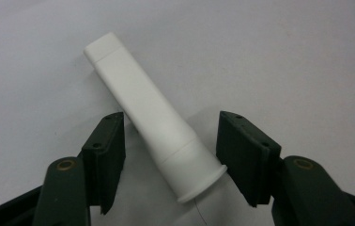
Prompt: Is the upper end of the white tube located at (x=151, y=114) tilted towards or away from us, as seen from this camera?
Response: Away

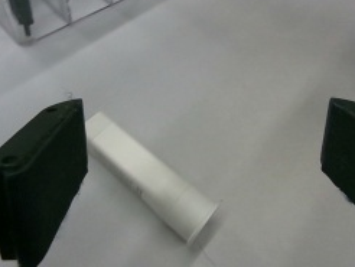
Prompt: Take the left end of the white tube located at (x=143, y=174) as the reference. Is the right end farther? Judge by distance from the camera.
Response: Nope

